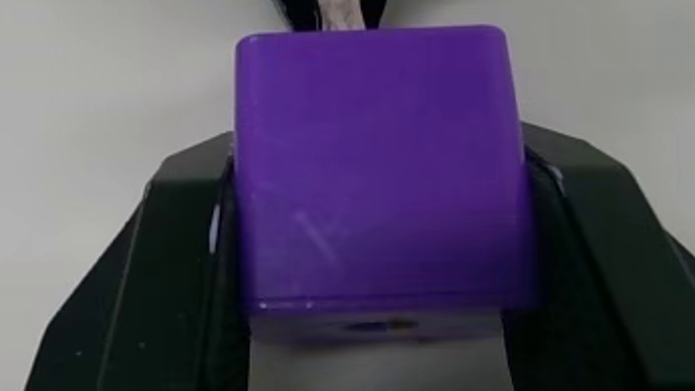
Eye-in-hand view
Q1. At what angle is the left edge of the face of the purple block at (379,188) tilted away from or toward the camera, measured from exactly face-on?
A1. 2 deg toward

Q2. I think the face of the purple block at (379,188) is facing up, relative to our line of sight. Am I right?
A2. yes

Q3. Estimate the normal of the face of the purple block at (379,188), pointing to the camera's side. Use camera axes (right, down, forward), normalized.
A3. (0.00, -0.28, -0.96)

